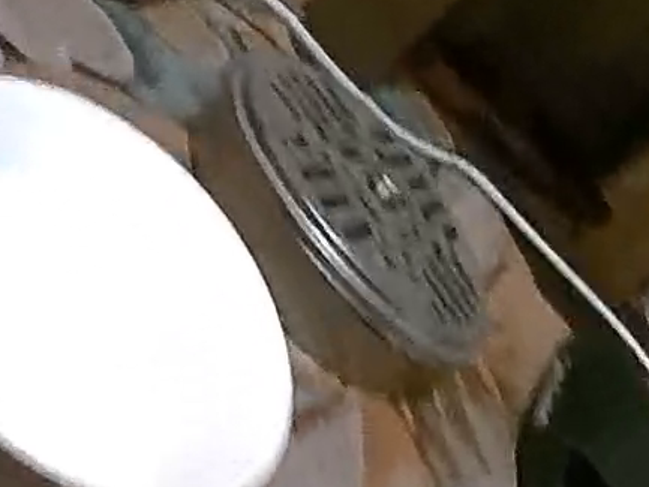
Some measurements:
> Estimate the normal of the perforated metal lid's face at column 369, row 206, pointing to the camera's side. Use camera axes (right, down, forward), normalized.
[0.70, -0.56, -0.44]
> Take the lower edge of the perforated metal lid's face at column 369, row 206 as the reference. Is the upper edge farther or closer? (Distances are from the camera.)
Farther.
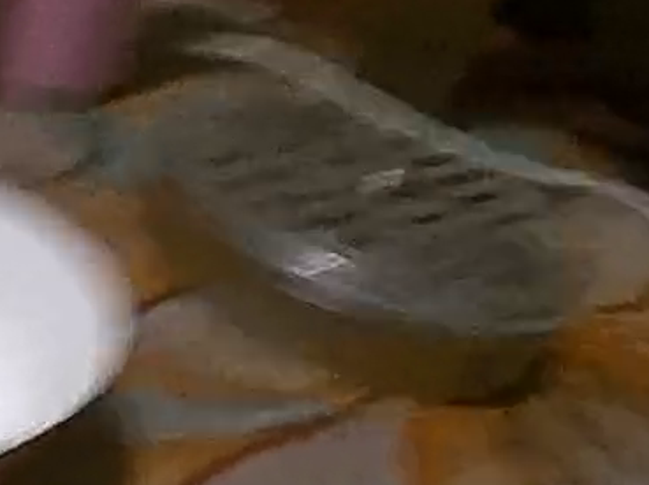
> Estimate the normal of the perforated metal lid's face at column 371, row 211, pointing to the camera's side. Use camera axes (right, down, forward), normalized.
[0.35, -0.81, -0.47]
